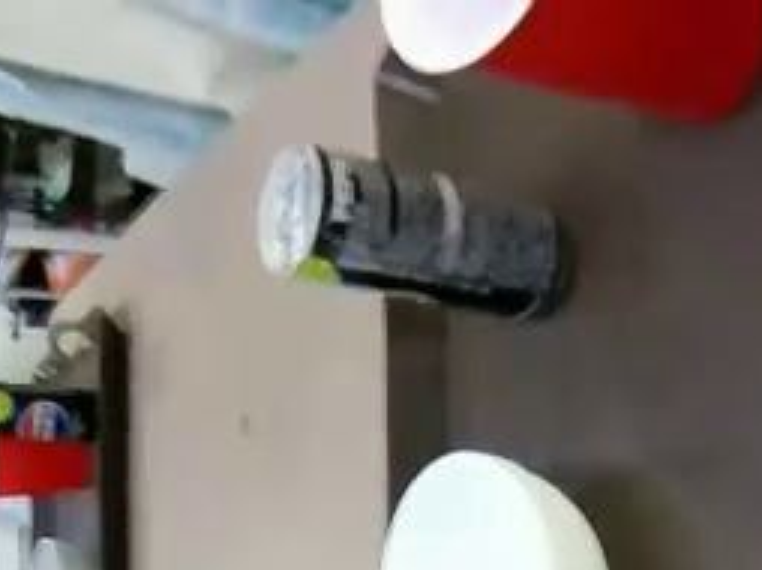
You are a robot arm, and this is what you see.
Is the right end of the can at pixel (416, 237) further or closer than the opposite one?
further
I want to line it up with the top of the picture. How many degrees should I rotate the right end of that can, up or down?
turn it up by 13 degrees
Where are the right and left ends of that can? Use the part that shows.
(570, 277) and (259, 205)
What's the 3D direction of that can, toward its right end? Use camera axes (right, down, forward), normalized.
[0.91, 0.18, 0.38]
